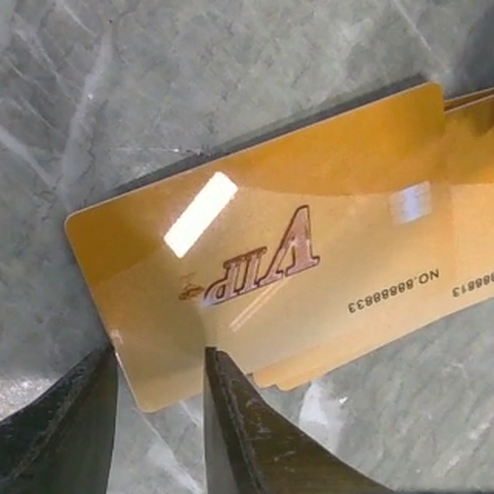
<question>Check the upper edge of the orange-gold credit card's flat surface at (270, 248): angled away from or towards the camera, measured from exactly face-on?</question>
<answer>towards the camera</answer>
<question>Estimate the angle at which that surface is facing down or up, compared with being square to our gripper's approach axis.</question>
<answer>up by 25°</answer>
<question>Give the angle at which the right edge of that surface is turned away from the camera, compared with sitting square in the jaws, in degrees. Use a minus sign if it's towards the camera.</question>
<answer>16</answer>
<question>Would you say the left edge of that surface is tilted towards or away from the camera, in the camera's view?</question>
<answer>towards the camera</answer>
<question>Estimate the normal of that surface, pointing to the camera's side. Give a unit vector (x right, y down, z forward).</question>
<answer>[0.35, 0.37, -0.86]</answer>
